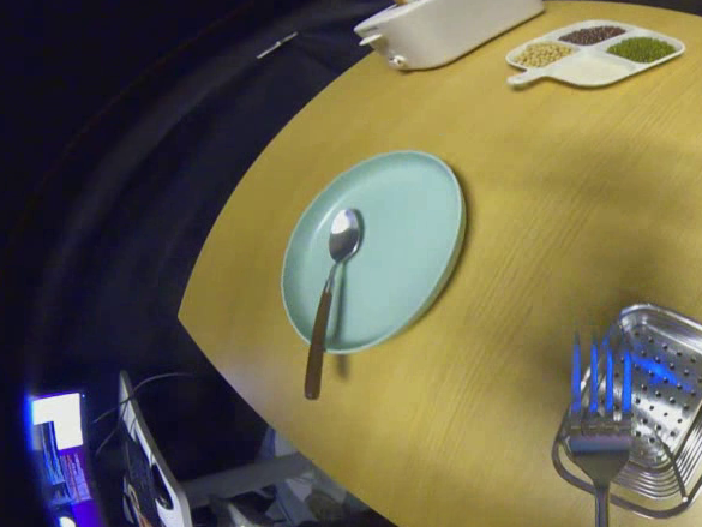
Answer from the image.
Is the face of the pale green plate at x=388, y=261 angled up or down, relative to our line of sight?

up

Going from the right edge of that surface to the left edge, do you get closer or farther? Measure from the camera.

farther

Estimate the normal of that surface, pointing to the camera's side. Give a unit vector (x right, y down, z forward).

[-0.68, -0.24, -0.69]

